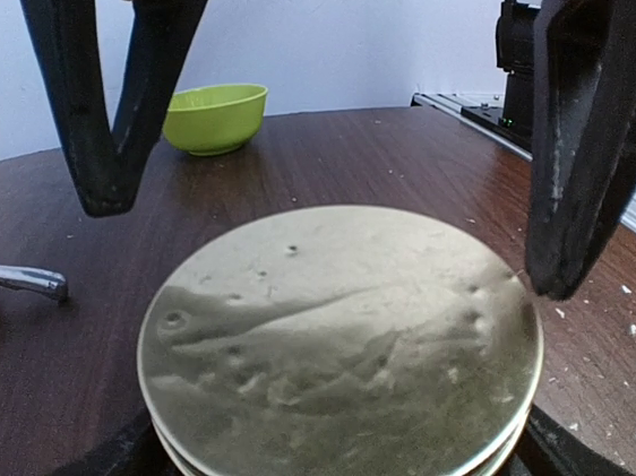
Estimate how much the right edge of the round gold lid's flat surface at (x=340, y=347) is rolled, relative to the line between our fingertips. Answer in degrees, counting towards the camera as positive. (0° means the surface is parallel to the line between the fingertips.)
1
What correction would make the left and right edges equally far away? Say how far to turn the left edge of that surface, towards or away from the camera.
turn it 1° towards the camera
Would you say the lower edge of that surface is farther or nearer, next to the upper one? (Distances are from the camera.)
nearer
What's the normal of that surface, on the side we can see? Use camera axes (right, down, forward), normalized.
[-0.05, -0.79, -0.61]
